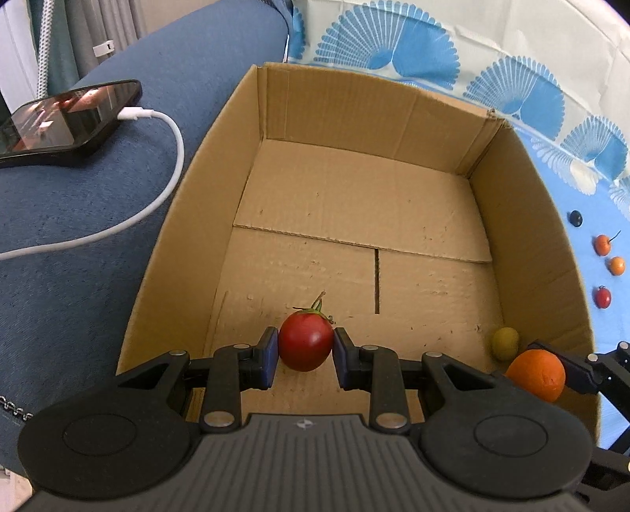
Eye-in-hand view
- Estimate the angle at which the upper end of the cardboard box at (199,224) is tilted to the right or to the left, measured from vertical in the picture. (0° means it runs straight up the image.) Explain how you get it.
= Ends: upper (264,70); lower (159,385)
Result: To the right by 18°
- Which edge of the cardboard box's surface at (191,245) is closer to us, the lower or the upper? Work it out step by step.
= Normal (right, down, forward): [0.99, 0.10, -0.01]
Result: The upper edge
